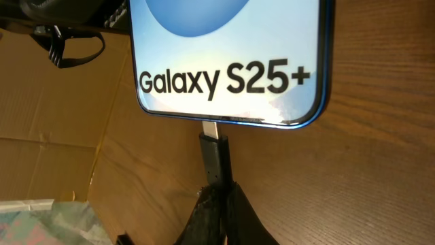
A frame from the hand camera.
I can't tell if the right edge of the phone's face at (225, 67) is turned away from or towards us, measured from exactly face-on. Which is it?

Towards

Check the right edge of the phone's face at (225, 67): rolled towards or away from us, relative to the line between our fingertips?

Towards

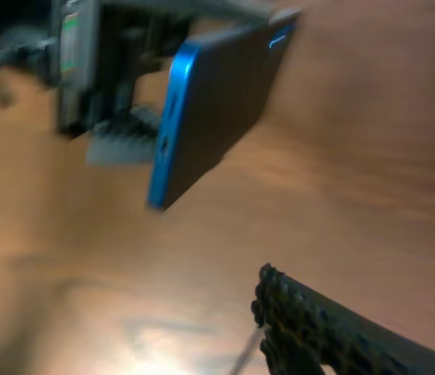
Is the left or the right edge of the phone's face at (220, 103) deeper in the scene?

Right

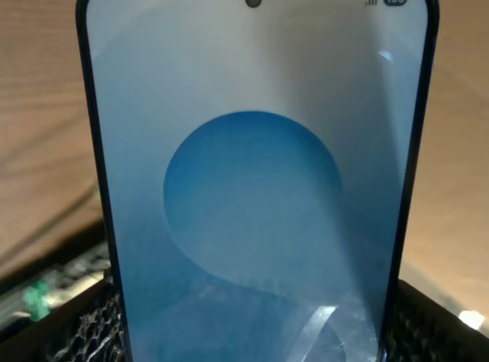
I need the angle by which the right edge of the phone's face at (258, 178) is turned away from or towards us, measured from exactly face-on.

Towards by 2 degrees

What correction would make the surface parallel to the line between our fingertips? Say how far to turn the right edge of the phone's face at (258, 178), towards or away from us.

Turn it away from us by 2 degrees

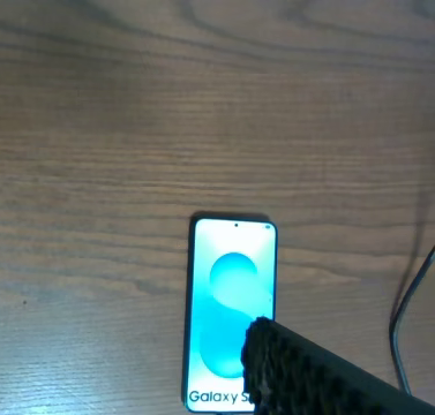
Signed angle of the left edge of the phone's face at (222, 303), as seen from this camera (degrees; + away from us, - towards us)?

-28

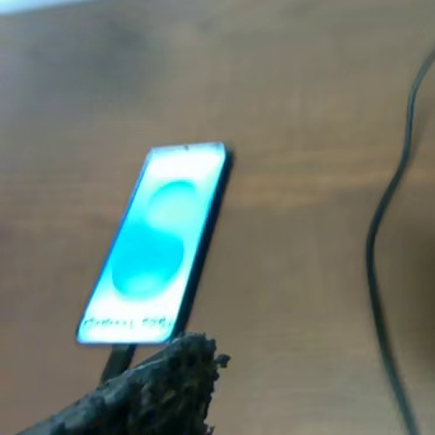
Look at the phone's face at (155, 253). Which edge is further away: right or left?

Left

